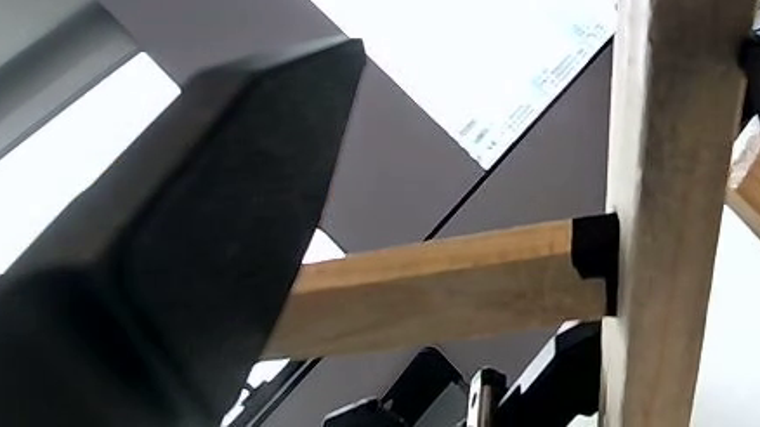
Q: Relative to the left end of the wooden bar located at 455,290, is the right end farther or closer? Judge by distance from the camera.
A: Closer.
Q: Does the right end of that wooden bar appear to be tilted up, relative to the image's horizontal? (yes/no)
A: Yes.
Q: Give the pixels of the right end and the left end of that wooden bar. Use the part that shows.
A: 622,261 and 266,323
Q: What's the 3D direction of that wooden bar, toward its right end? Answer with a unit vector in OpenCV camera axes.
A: (0.88, -0.13, -0.45)
